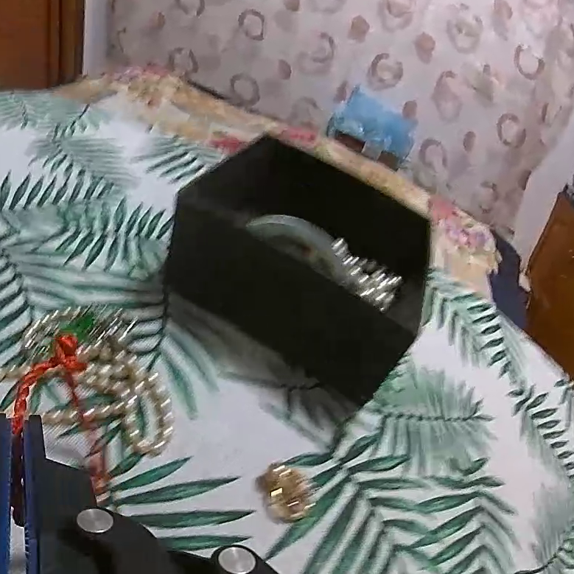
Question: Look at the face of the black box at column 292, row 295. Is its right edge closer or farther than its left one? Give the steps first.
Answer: Normal (right, down, forward): x=-0.34, y=0.49, z=-0.80
Result: closer

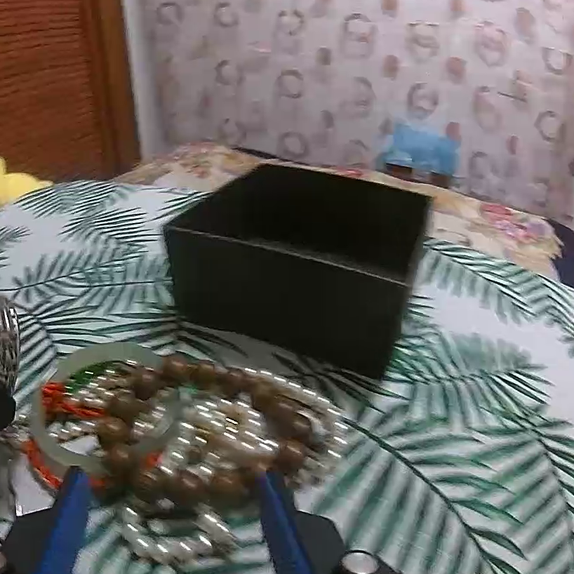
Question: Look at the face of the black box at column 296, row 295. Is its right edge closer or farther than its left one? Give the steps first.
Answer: Normal (right, down, forward): x=-0.38, y=0.50, z=-0.78
Result: closer

